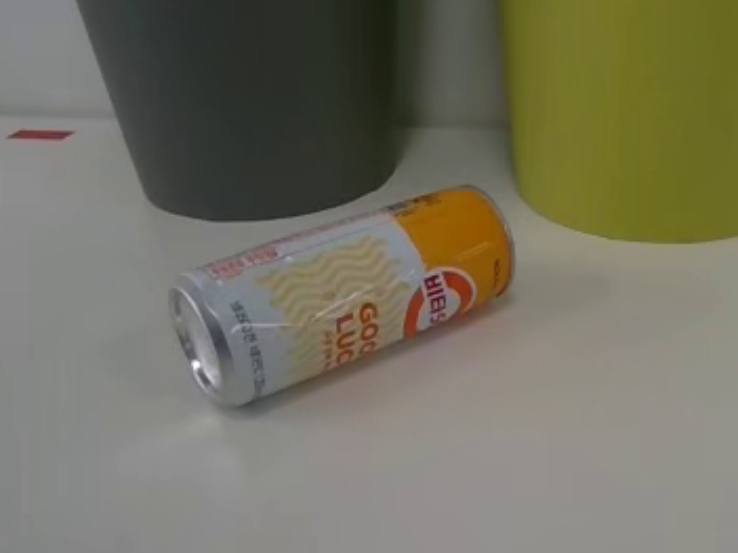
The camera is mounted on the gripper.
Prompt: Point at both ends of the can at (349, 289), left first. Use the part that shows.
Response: (184, 352) and (508, 229)

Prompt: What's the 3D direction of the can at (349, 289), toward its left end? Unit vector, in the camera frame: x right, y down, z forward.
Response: (-0.84, 0.32, -0.44)

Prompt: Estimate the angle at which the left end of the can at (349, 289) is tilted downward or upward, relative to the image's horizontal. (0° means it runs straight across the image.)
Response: 21° down.

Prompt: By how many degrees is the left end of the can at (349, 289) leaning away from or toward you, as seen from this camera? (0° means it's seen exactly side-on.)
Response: 25° toward.

